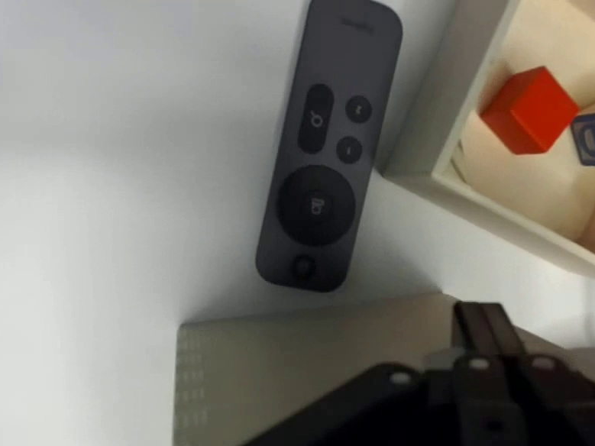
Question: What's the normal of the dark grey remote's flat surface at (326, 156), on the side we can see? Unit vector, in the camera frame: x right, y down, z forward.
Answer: x=0.14, y=0.07, z=-0.99

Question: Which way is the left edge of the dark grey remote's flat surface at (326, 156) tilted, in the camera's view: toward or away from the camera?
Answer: Toward.

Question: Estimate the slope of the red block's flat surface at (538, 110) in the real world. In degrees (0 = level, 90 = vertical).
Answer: 2 deg.

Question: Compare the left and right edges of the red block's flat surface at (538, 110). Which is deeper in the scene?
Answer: Right.

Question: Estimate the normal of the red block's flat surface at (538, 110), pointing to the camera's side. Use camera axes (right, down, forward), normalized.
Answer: x=0.14, y=0.10, z=-0.98

